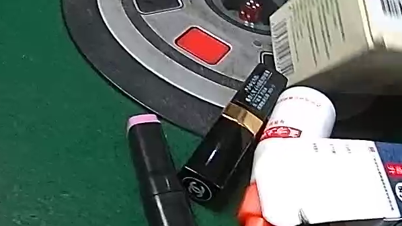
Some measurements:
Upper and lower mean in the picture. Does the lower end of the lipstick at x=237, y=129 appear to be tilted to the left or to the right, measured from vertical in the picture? left
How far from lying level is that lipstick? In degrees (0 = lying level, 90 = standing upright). 6°
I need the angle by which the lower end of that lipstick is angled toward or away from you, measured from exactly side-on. 39° toward
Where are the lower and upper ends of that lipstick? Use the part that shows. x=194, y=201 and x=279, y=57
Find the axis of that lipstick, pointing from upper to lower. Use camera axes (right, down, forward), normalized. x=-0.46, y=0.67, z=-0.59
